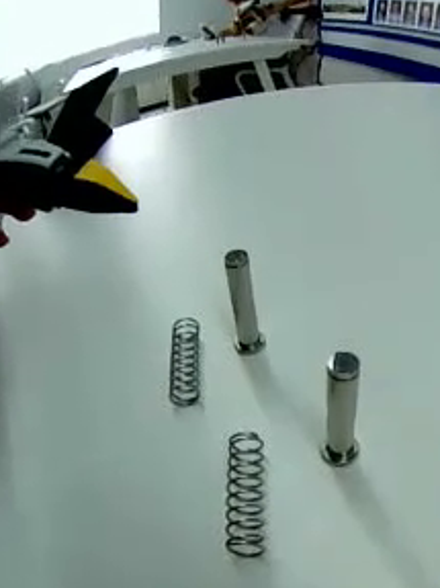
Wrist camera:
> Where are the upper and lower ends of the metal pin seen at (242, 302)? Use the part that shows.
(235, 250) and (251, 353)
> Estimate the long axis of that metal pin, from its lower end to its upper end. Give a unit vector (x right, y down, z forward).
(-0.17, -0.77, -0.61)
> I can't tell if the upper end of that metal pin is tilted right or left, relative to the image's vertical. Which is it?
left
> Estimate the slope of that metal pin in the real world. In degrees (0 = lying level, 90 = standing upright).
89°
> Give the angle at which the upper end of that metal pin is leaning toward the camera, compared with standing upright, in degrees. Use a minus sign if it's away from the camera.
1
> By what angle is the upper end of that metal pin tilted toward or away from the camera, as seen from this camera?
toward by 40°
